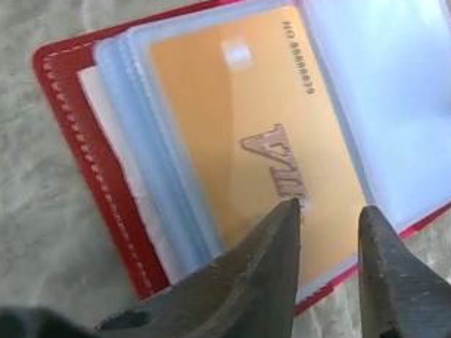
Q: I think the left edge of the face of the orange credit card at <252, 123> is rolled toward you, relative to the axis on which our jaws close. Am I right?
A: yes
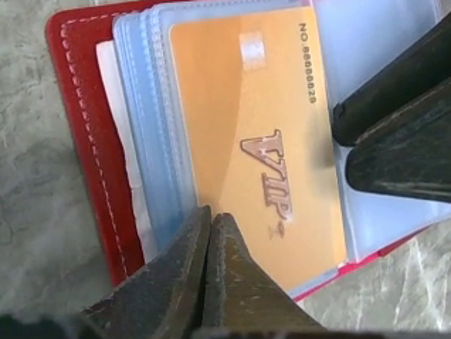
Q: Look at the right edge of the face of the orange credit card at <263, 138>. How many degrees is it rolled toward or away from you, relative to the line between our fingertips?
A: 38 degrees away
